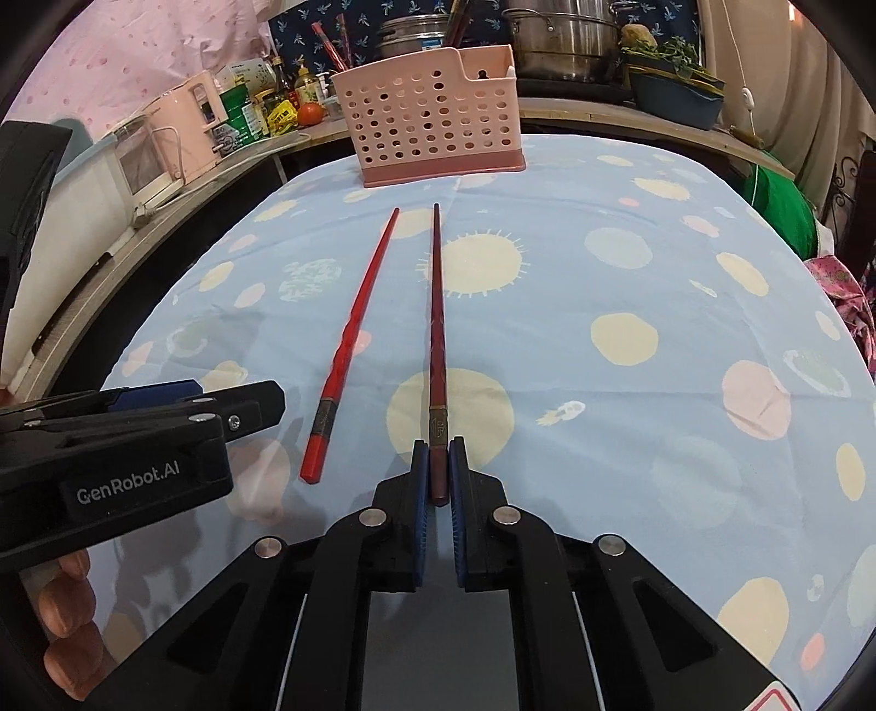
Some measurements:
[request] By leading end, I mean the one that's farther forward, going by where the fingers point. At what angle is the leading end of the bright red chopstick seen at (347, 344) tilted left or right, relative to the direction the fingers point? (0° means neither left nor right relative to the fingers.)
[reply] Right by 5°.
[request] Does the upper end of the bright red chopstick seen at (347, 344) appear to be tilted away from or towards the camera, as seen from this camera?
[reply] Away.
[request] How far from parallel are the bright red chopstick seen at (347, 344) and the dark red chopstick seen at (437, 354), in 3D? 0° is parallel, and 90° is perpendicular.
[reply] 5°.
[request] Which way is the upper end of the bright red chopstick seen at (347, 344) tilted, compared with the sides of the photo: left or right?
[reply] Right.
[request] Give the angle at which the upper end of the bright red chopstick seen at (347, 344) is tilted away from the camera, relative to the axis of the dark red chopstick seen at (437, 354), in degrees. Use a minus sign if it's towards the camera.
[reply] -2
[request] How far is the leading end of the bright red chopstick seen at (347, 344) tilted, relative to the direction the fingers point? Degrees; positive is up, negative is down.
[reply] 36
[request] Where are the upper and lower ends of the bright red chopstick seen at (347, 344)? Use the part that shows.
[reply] (397, 208) and (308, 484)
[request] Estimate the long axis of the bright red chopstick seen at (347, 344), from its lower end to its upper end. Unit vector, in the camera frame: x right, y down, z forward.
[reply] [0.07, -0.76, 0.65]
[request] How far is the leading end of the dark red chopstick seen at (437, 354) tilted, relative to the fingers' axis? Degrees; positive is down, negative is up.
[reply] -36
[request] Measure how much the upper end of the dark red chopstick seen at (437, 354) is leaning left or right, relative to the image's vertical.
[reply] Left by 1°.
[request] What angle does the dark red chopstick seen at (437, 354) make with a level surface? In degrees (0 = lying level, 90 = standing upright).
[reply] 0°.
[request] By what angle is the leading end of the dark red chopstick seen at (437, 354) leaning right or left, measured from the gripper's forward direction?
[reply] Left by 1°.
